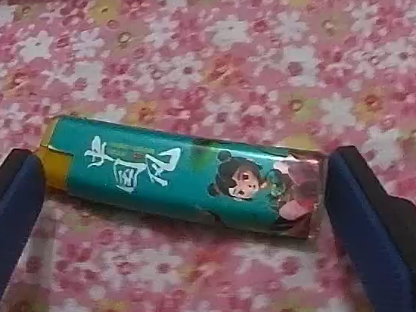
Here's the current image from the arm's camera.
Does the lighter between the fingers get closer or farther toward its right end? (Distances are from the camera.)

Closer.

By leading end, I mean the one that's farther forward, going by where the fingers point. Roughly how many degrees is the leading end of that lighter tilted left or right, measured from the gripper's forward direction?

74 degrees left.

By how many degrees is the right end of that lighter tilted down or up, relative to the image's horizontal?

11 degrees down.

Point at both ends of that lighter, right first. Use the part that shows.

(x=321, y=200) and (x=38, y=147)

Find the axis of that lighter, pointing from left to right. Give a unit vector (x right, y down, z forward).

(0.97, 0.16, -0.18)

